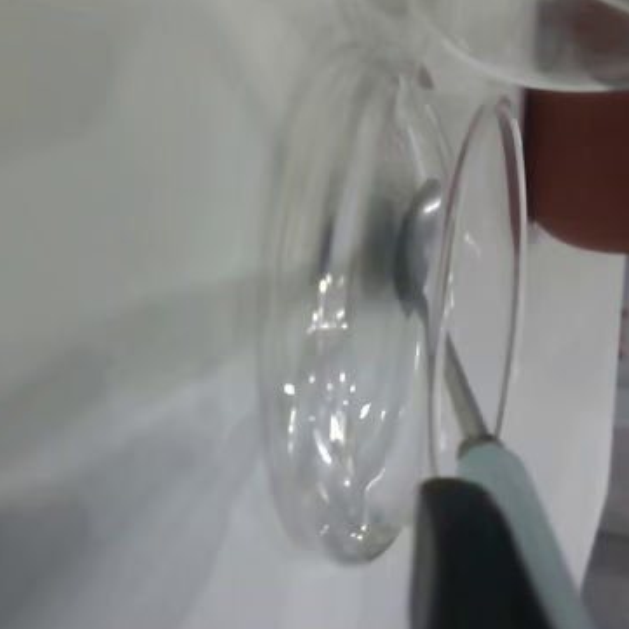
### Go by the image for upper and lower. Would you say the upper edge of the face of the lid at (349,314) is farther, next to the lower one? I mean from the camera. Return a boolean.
False

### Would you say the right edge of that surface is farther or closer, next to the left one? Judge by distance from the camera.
Farther.

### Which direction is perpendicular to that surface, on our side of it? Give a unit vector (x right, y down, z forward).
x=0.93, y=0.09, z=-0.35

